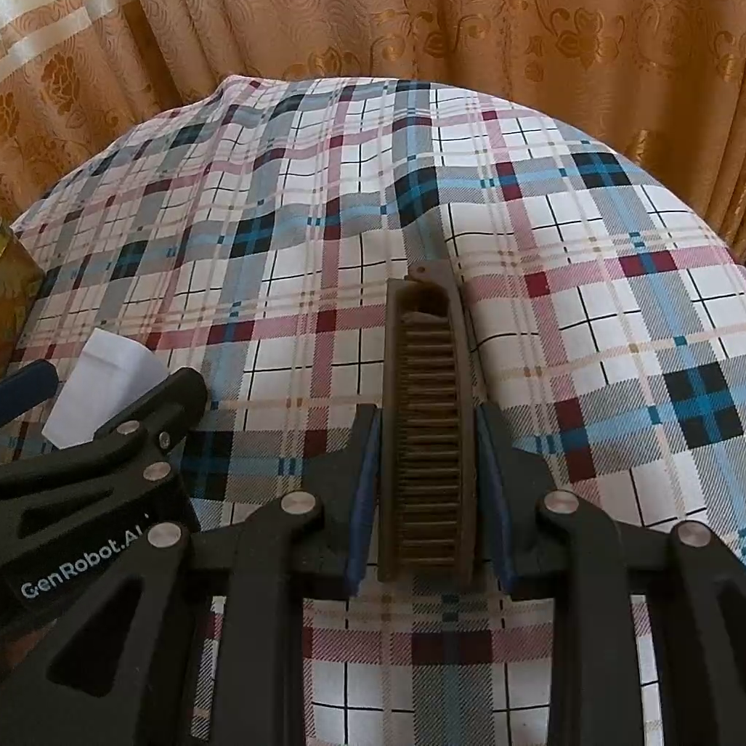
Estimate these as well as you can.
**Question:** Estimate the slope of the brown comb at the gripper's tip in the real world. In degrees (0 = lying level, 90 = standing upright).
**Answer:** 2°.

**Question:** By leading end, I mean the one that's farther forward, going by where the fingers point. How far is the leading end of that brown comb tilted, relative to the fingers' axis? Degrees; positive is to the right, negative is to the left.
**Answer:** 0

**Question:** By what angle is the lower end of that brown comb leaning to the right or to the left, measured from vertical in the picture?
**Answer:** 1° to the right.

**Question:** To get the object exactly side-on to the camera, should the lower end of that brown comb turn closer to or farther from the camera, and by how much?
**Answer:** Turn it 27° farther from the camera.

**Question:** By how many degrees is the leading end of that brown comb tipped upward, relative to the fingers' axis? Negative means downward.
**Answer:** 36

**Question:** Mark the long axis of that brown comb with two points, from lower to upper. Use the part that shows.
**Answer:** (429,586) and (425,258)

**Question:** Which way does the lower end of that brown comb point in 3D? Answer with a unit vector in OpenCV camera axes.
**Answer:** x=-0.06, y=0.87, z=-0.50

